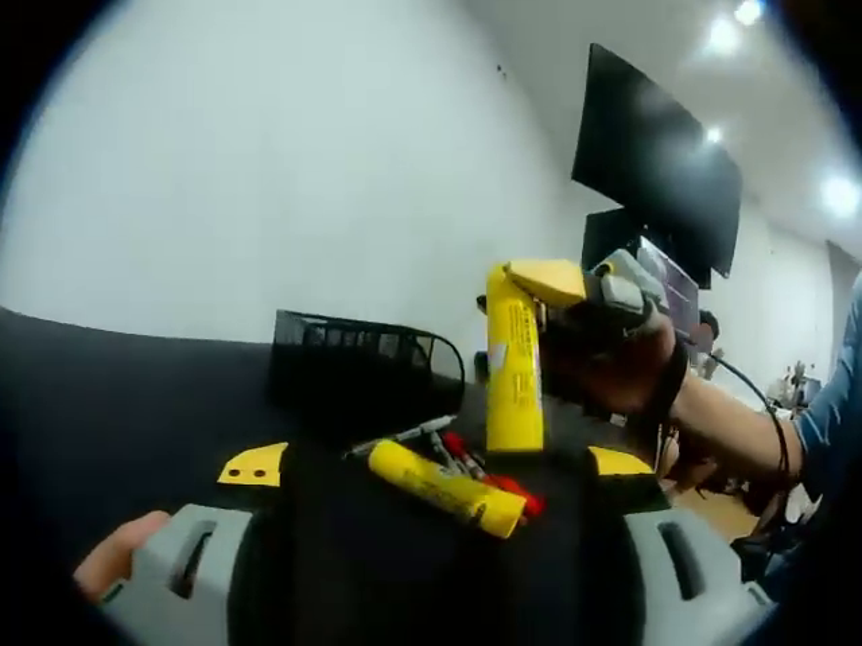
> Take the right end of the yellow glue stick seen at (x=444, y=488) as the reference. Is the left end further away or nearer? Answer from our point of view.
Further away.
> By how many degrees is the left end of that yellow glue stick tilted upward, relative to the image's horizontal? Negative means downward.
26
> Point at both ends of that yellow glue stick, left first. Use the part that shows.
(x=373, y=448) and (x=519, y=520)
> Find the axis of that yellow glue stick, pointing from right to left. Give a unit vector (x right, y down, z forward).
x=-0.81, y=-0.19, z=0.55
